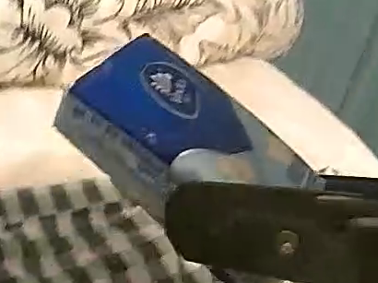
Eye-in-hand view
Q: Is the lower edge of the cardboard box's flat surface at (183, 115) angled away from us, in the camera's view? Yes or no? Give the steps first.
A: Normal (right, down, forward): x=0.45, y=-0.69, z=-0.56
Result: No.
